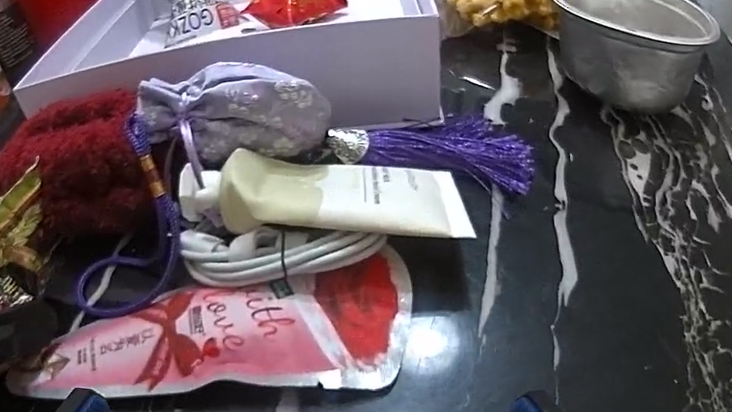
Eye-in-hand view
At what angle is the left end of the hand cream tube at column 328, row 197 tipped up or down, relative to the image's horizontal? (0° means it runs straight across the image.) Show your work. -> Ends: left column 179, row 185; right column 477, row 211
Result: up by 5°
